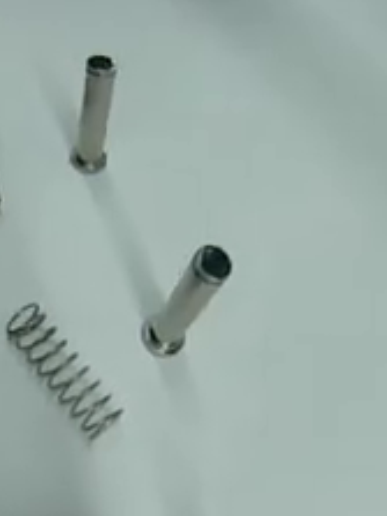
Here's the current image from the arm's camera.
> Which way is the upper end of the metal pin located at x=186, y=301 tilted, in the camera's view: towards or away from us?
towards
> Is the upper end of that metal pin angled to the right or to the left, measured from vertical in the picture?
right
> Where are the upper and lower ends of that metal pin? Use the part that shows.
x=221, y=249 and x=151, y=352
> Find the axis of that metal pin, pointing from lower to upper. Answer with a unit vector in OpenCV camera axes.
[0.31, -0.51, -0.80]
